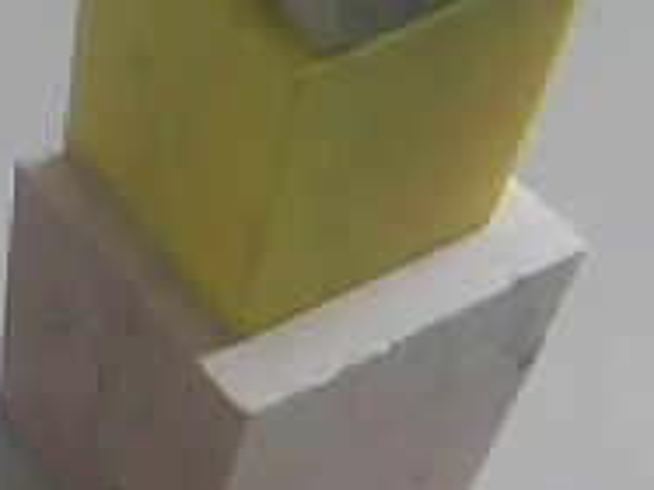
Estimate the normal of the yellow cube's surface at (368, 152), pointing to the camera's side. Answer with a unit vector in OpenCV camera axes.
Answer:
[0.59, 0.62, -0.51]
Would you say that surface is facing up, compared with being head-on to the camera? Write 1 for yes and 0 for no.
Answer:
0
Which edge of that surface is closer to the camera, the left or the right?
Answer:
Left.
